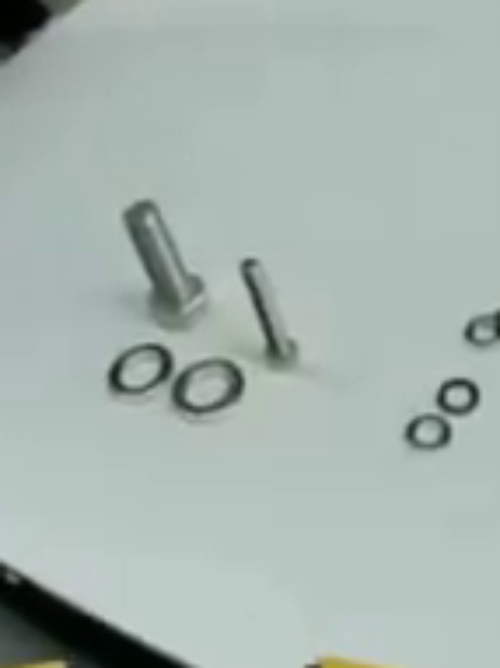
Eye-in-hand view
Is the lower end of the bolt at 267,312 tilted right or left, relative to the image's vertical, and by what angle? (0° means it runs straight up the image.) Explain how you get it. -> Ends: lower 287,365; upper 247,258
Result: Right by 21 degrees
